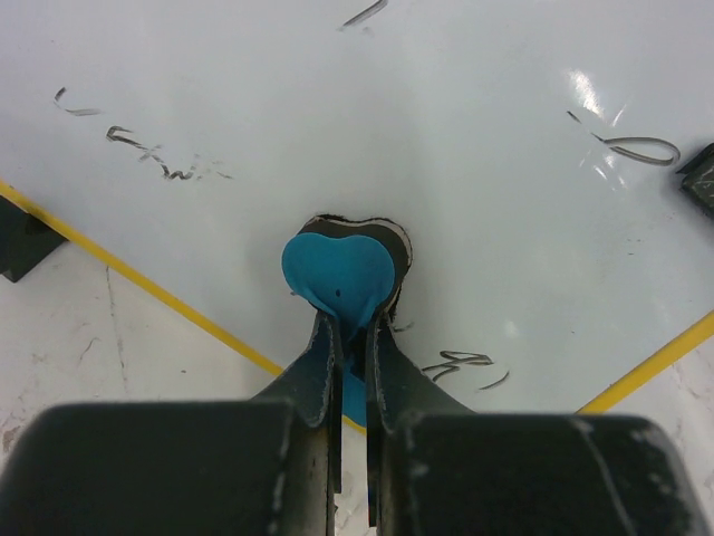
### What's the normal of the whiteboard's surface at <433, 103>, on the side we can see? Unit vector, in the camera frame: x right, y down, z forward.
x=-0.25, y=0.29, z=-0.92

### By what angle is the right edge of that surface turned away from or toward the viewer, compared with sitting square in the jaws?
Toward the viewer by 14°

